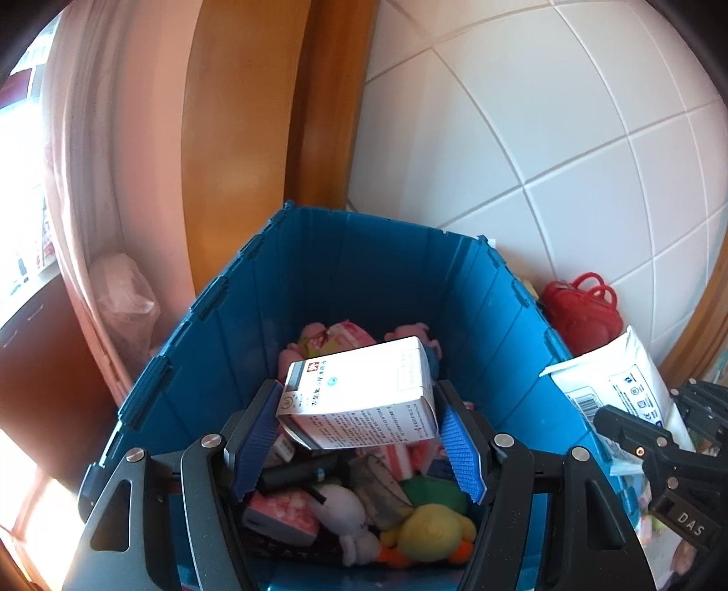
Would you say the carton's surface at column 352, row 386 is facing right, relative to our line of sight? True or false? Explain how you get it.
Normal (right, down, forward): (-0.34, -0.79, -0.51)
Result: False.

